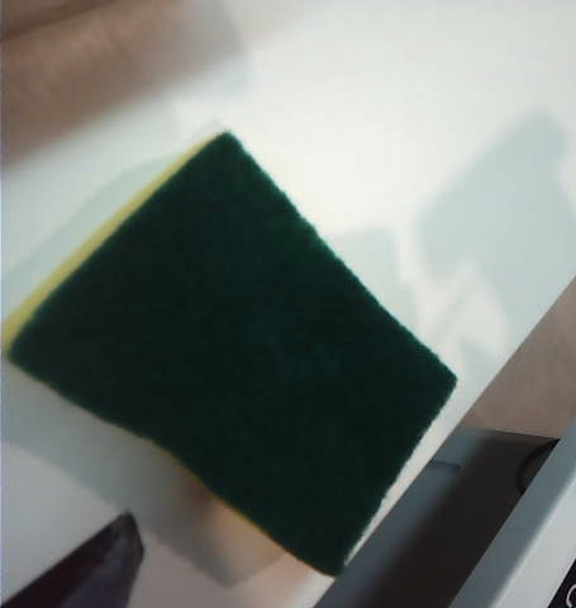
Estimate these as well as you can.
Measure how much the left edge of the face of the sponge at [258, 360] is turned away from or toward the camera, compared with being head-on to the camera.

toward by 24°

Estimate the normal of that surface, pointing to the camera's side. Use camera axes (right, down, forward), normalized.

x=0.44, y=-0.01, z=-0.90

